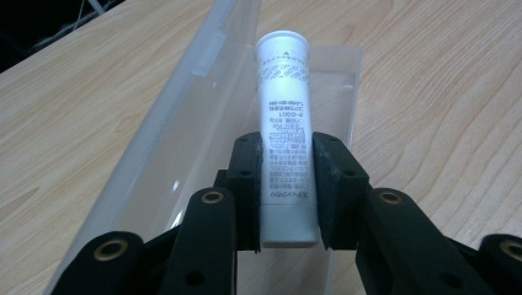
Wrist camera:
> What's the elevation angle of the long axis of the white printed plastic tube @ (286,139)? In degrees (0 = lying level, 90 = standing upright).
12°
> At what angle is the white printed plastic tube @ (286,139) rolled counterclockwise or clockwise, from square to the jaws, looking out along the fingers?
0°
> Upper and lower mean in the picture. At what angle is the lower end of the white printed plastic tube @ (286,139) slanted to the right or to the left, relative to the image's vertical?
Right by 2°
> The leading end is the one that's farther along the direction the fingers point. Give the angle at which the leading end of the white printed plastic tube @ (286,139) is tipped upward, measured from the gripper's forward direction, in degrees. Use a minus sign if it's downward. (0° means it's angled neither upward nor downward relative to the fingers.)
53
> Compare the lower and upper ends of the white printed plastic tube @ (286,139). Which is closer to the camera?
Lower
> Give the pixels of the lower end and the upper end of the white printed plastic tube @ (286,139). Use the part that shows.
(290,246) and (282,31)
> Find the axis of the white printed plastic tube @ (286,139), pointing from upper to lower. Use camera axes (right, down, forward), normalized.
x=0.00, y=0.94, z=-0.34
